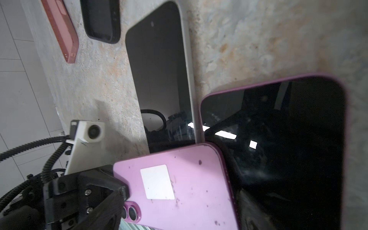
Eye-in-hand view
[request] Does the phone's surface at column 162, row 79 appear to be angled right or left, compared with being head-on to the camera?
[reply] left
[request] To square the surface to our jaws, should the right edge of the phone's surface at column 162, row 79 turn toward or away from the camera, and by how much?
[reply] turn it away from the camera by 40°
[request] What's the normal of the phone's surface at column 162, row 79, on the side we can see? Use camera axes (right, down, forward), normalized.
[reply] x=-0.60, y=0.27, z=-0.76
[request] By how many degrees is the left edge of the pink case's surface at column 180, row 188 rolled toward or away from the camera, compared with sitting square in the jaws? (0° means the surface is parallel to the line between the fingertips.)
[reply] away by 35°
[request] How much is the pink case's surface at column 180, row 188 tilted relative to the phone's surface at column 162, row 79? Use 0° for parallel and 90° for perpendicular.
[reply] 12°
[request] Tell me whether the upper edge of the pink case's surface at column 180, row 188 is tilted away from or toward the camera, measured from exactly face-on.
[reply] toward
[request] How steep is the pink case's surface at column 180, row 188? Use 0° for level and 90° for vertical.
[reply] 12°
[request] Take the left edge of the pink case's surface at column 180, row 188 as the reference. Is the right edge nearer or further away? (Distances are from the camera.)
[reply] nearer
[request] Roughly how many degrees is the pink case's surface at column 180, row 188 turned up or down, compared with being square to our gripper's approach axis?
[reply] up by 17°
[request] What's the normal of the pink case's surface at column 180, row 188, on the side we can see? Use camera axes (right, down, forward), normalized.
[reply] x=-0.52, y=0.09, z=-0.85
